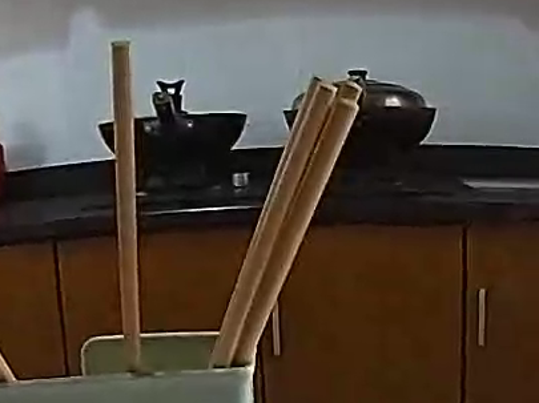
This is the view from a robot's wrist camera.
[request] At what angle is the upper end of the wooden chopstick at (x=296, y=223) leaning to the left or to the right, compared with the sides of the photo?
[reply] 22 deg to the right
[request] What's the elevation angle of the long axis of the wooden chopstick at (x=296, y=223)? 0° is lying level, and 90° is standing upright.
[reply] 61 deg
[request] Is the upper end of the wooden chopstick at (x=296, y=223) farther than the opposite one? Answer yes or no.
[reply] No
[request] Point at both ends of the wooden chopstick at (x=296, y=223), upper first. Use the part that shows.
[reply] (x=354, y=83) and (x=239, y=364)
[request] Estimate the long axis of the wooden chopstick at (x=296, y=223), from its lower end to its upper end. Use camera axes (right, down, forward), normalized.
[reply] [0.33, -0.87, -0.37]
